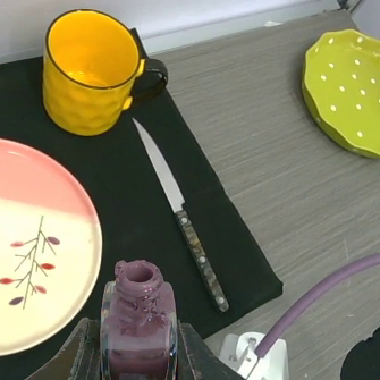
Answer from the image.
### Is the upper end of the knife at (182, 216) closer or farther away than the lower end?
Farther away

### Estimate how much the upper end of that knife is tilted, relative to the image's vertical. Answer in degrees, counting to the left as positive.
24

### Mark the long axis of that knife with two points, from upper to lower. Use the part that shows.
(138, 117) and (224, 311)

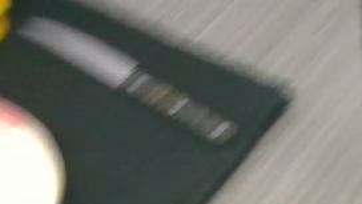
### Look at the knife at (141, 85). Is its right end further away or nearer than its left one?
Nearer

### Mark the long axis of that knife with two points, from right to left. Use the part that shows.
(232, 139) and (24, 15)

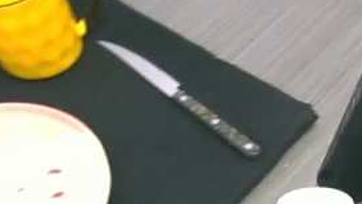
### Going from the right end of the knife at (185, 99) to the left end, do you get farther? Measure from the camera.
Yes

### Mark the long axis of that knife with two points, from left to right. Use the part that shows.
(103, 35) and (257, 155)

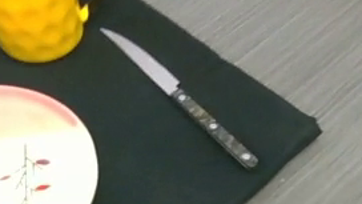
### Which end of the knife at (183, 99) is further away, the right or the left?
Left

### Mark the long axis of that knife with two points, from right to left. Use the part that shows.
(254, 167) and (105, 24)

